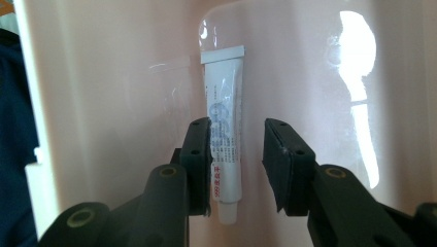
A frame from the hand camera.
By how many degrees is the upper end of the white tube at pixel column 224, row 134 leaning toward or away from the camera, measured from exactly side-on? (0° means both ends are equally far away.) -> 3° toward
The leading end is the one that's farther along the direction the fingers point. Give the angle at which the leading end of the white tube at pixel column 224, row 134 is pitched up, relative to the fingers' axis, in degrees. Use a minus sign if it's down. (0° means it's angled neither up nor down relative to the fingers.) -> 72
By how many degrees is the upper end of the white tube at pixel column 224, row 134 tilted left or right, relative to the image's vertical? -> 1° left
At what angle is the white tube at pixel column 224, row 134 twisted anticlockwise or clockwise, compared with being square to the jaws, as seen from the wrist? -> 2° anticlockwise
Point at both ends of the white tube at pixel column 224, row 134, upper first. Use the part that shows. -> column 222, row 47 and column 227, row 223
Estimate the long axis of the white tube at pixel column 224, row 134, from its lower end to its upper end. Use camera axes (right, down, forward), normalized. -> (-0.02, -1.00, 0.00)
